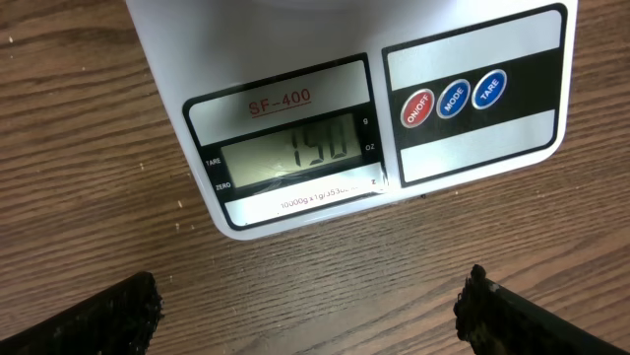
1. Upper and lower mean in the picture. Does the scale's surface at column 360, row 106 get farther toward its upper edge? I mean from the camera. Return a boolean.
false
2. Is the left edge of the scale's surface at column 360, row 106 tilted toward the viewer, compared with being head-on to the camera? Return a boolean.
true
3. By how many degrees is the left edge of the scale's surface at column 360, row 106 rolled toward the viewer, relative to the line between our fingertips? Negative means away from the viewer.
6
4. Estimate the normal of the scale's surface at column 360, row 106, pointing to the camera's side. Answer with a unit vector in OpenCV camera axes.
(0.10, 0.38, -0.92)
